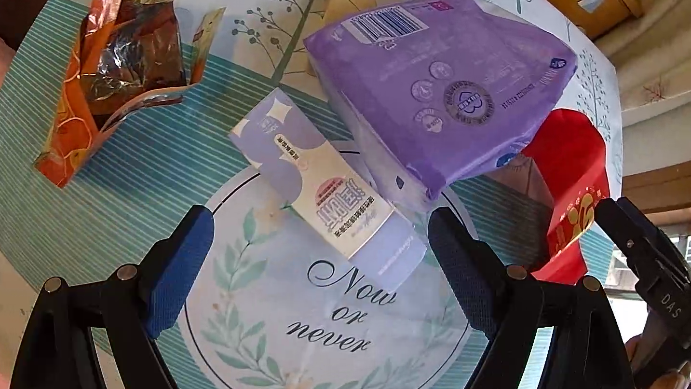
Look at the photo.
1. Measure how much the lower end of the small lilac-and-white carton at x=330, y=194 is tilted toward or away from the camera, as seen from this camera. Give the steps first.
Ends: lower x=411, y=275; upper x=250, y=110
Axis, upper to lower (right, down, forward): [0.69, 0.71, 0.17]
Result: away by 9 degrees
